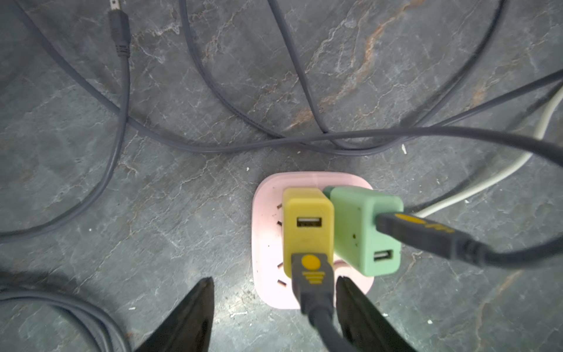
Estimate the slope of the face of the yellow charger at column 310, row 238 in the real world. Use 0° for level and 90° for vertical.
9 degrees
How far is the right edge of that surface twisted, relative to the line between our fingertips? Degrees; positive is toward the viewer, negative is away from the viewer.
2
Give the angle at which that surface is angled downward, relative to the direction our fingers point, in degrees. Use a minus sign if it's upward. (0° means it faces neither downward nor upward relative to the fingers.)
-27
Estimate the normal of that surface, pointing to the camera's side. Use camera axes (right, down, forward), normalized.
x=-0.02, y=0.00, z=-1.00
